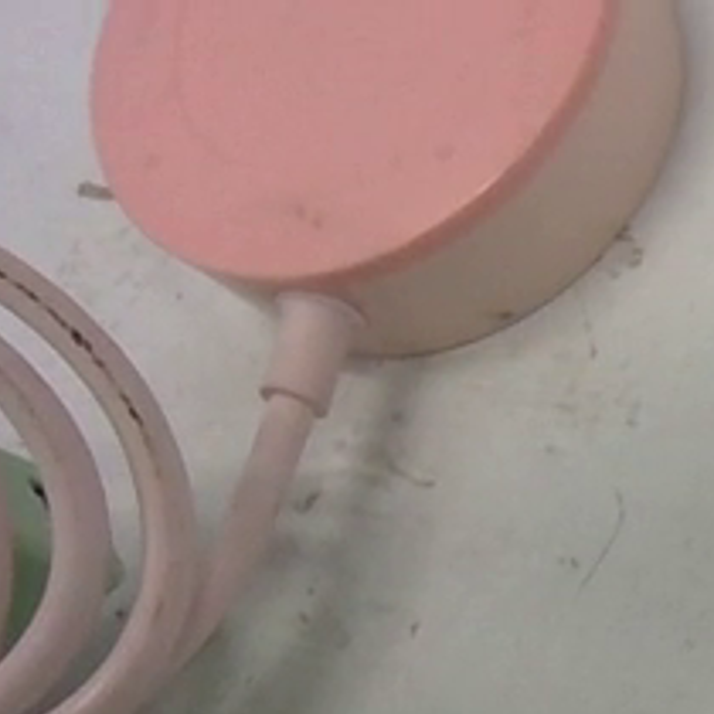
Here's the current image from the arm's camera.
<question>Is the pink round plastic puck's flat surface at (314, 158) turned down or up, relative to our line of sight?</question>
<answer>up</answer>
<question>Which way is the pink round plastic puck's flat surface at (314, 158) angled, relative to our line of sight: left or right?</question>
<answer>left</answer>
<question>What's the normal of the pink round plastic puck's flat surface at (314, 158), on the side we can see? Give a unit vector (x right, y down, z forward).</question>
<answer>x=-0.62, y=-0.48, z=-0.62</answer>
